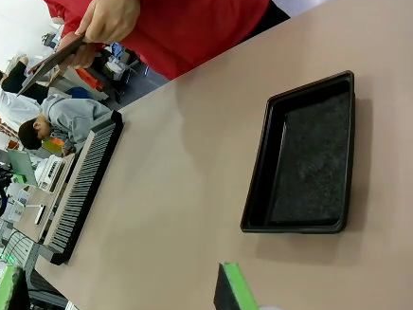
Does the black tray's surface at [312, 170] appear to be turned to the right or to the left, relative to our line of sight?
left

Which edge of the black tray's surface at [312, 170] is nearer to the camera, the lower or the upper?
lower

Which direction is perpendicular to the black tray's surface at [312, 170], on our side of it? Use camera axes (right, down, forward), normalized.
[-0.73, -0.45, -0.51]

